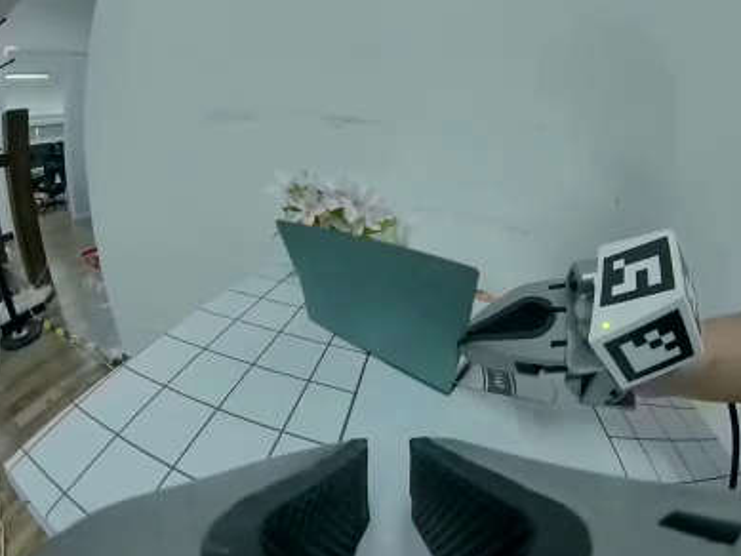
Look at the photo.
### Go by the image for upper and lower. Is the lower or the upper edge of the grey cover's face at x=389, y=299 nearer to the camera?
upper

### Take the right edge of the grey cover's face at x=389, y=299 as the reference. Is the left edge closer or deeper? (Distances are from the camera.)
deeper

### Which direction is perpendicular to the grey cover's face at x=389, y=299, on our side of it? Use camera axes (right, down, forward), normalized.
x=-0.57, y=0.38, z=-0.73

